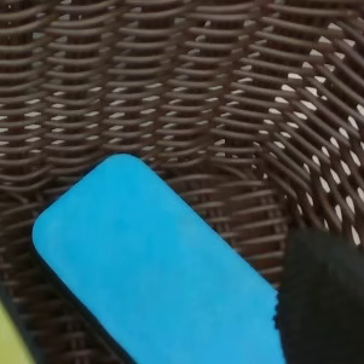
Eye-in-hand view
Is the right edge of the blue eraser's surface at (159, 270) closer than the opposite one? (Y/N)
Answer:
N
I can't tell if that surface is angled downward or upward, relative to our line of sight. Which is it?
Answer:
up
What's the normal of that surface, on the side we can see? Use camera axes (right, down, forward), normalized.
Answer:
(0.23, -0.34, -0.91)
